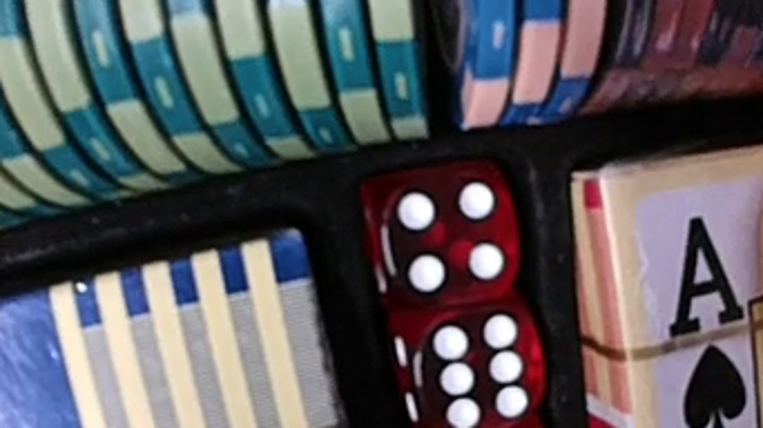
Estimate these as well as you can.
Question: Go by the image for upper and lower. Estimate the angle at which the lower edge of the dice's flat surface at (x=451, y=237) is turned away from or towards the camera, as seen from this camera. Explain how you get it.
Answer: Normal (right, down, forward): [0.11, 0.06, -0.99]
Result: away from the camera by 6 degrees

